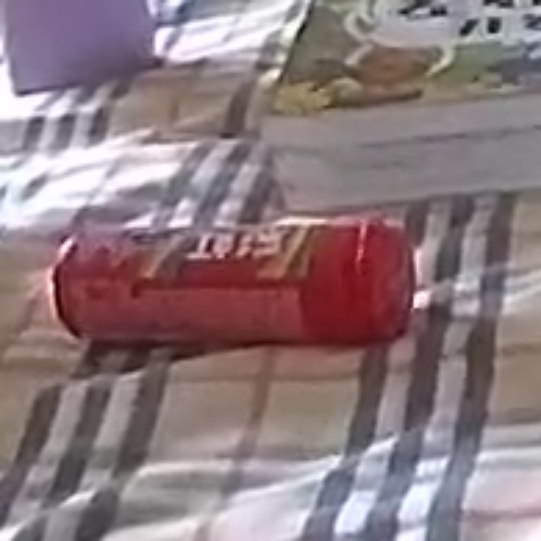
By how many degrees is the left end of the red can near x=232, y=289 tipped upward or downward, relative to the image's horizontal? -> Down by 1°
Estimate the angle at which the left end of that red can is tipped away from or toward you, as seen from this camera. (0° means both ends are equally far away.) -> Away by 21°
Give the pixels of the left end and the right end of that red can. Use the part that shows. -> x=49, y=291 and x=416, y=285
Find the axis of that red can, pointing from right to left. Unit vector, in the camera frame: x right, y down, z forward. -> x=-0.94, y=0.03, z=0.34
